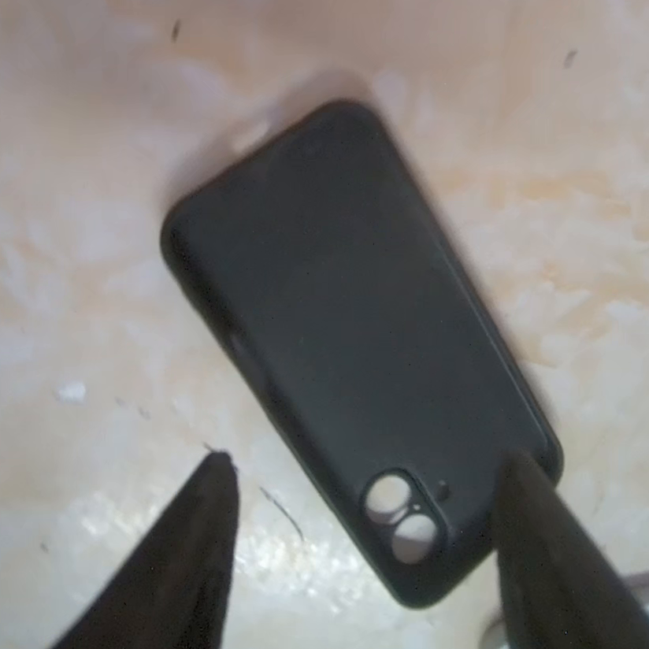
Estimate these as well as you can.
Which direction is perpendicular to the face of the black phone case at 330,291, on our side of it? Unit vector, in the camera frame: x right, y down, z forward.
x=0.10, y=0.32, z=-0.94

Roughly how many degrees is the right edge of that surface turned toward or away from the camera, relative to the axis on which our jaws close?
away by 9 degrees

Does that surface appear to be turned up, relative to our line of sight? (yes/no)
no

